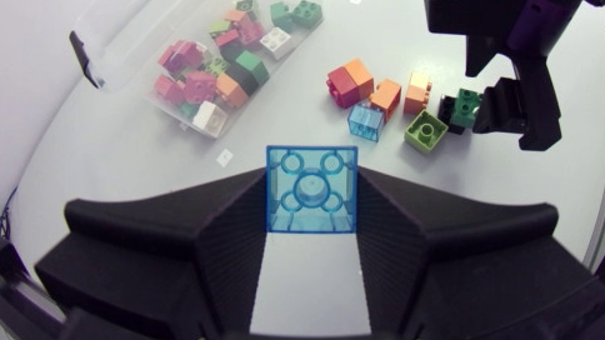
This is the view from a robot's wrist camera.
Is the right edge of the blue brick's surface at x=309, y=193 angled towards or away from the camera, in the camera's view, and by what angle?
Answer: 3 deg towards the camera
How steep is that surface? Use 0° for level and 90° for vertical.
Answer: 16 deg
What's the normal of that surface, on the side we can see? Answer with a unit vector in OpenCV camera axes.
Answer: [-0.07, -0.06, -1.00]
